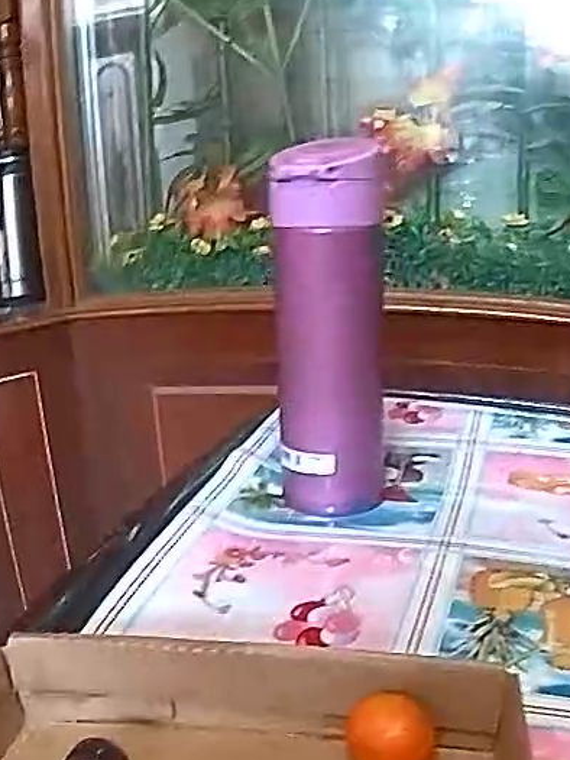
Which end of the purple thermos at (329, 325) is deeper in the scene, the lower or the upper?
lower
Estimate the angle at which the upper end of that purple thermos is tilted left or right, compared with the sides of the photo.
0°
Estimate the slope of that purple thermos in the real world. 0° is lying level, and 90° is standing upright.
89°
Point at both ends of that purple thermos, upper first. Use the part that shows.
(327, 138) and (330, 514)
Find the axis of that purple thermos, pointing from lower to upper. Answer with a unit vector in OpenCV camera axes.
[-0.03, -0.97, -0.24]
